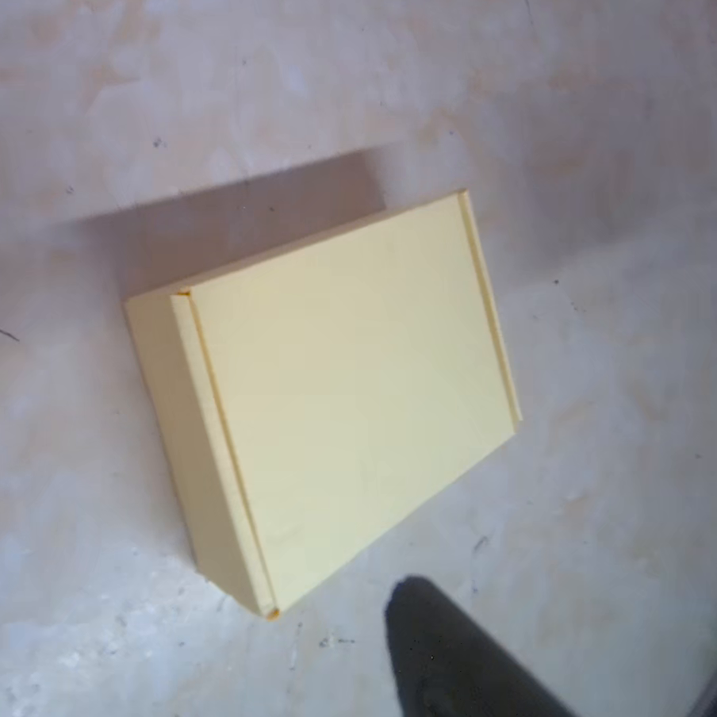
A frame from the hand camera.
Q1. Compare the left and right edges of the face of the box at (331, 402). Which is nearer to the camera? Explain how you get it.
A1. Normal (right, down, forward): x=0.73, y=0.01, z=-0.68
Result: Left.

